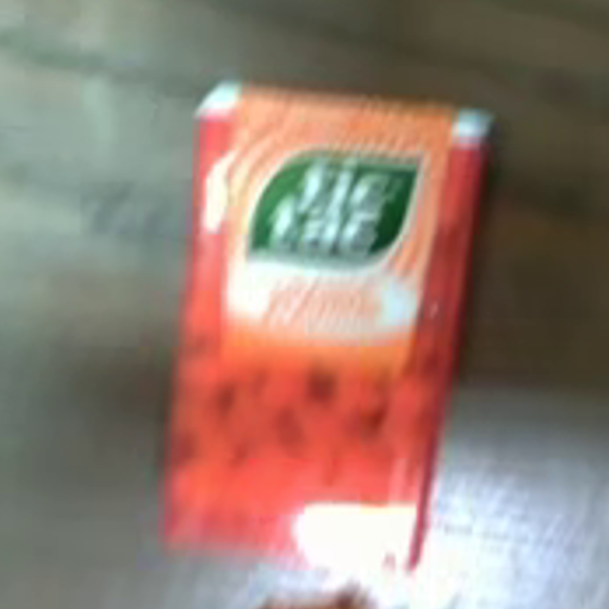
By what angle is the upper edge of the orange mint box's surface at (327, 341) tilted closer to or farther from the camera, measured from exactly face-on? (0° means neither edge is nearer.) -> 17 deg closer to the camera
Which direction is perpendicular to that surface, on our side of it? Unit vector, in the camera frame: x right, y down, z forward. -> x=-0.01, y=0.26, z=-0.96
